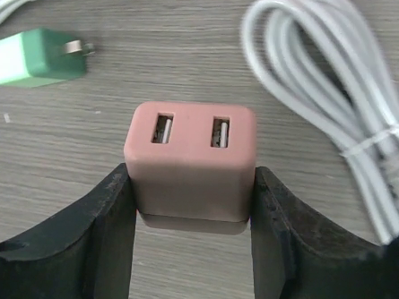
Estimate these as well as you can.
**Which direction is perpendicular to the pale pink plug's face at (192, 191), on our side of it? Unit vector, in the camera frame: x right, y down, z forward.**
x=-0.10, y=0.75, z=-0.66

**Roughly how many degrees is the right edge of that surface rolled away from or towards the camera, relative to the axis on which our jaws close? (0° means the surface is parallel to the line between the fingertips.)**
6 degrees towards the camera

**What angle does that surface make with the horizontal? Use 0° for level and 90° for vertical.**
43 degrees

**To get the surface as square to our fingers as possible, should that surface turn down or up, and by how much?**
turn it 4 degrees down

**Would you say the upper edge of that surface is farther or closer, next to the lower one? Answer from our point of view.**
closer

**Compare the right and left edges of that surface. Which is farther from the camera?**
the left edge

